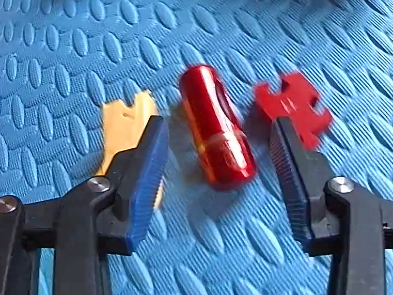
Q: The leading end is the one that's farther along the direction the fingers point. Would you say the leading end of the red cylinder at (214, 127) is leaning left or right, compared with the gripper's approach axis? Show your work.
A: Ends: upper (196, 65); lower (233, 189)
Axis, lower to upper (right, down, forward): [-0.24, -0.92, 0.31]
Fingers: [0.06, -0.57, 0.82]
Result: left
